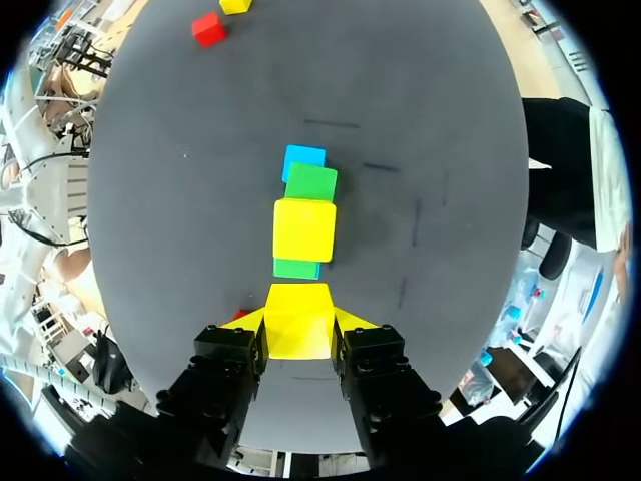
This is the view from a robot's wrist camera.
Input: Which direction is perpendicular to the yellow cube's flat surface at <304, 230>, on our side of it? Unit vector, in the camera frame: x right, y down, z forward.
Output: [0.04, 0.25, -0.97]
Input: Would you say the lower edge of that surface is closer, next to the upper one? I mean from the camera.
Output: no
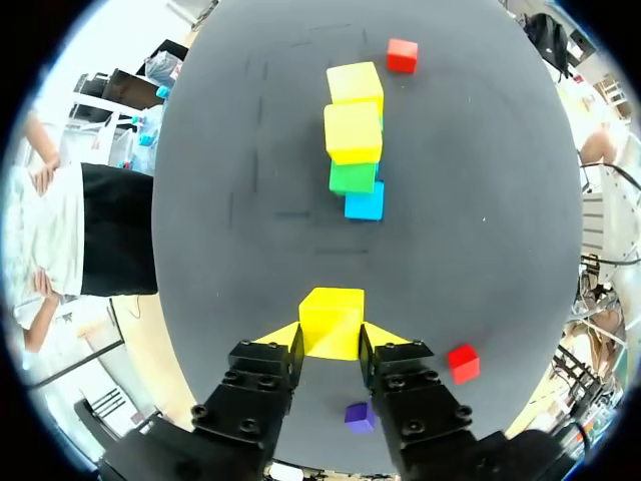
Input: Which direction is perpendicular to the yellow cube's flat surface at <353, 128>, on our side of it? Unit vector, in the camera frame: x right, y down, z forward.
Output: [-0.21, 0.10, -0.97]
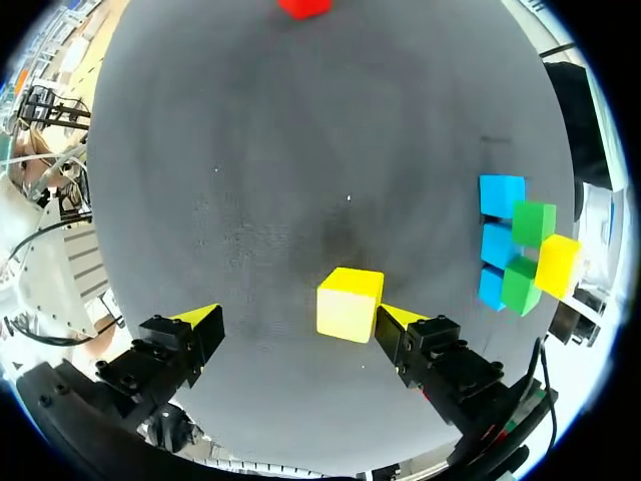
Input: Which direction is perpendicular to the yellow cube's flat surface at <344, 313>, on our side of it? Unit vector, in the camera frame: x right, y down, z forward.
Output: [-0.31, 0.19, -0.93]
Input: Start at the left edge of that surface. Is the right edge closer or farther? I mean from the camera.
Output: closer
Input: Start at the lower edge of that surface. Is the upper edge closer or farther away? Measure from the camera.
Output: closer
